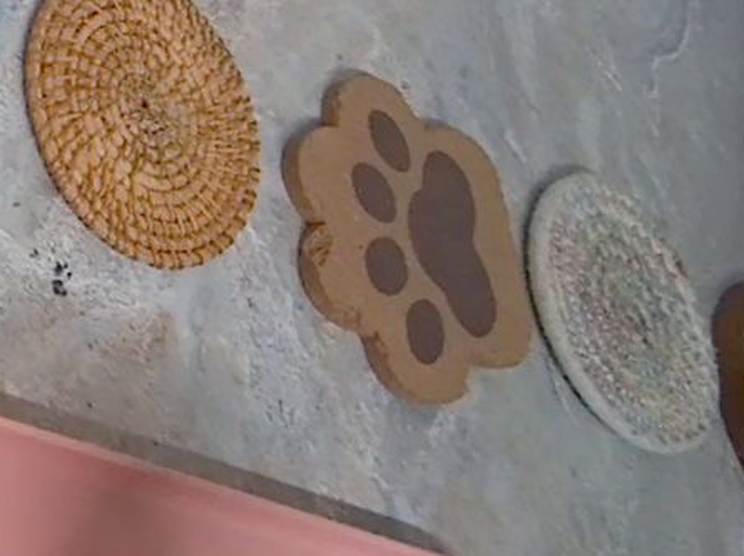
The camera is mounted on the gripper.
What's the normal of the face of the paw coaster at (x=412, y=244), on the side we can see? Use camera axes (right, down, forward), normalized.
[0.81, -0.15, -0.57]
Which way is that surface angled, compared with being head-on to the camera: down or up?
up
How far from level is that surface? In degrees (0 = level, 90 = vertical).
0°
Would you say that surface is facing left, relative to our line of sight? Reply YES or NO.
NO
